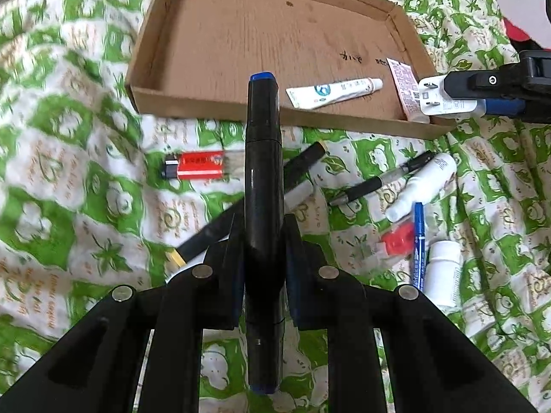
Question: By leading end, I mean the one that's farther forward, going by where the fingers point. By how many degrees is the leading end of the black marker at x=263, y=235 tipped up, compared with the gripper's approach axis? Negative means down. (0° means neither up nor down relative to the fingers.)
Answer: 55

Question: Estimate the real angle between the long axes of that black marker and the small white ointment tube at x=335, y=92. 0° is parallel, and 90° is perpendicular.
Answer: 71°.

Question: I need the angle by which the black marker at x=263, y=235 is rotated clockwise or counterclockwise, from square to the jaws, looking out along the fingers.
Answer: 1° counterclockwise.

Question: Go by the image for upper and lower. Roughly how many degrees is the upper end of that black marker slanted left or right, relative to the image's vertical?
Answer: 0°.

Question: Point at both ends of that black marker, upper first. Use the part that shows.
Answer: x=262, y=72 and x=264, y=394

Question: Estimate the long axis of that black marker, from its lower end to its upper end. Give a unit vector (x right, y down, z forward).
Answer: x=-0.02, y=-0.99, z=0.12

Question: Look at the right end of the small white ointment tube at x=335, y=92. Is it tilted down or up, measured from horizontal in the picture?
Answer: Up.

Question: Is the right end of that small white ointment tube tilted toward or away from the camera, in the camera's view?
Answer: Away.

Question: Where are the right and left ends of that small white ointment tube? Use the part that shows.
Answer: x=383, y=83 and x=288, y=103

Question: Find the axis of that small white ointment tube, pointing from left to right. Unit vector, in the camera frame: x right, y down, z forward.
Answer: x=0.92, y=-0.32, z=0.21

